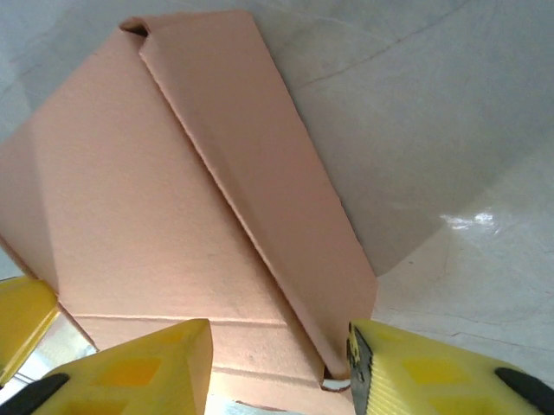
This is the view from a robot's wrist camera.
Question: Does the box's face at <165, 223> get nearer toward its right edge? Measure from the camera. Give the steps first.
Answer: Normal (right, down, forward): x=-0.44, y=0.51, z=-0.74
Result: Yes

